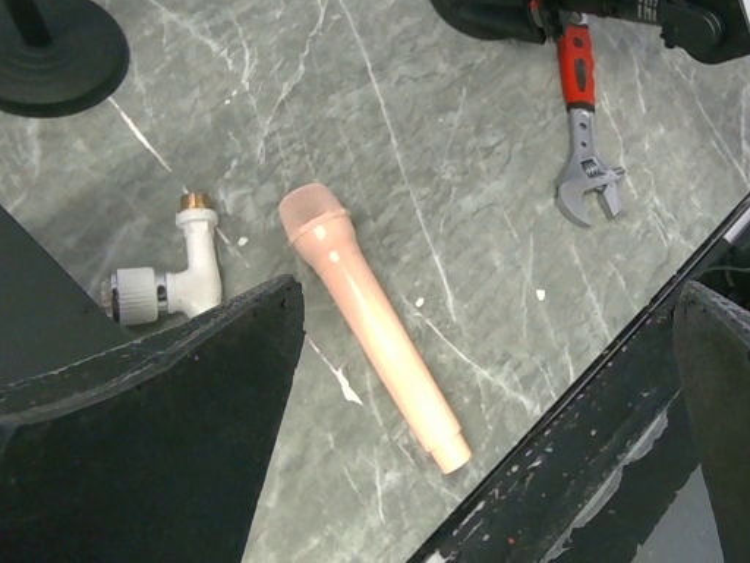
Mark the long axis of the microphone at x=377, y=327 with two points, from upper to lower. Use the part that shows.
x=296, y=189 and x=460, y=466

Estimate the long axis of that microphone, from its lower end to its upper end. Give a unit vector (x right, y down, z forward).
[-0.51, -0.86, 0.09]

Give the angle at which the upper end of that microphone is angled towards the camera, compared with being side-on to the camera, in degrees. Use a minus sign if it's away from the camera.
-1

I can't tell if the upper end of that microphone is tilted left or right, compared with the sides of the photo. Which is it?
Left

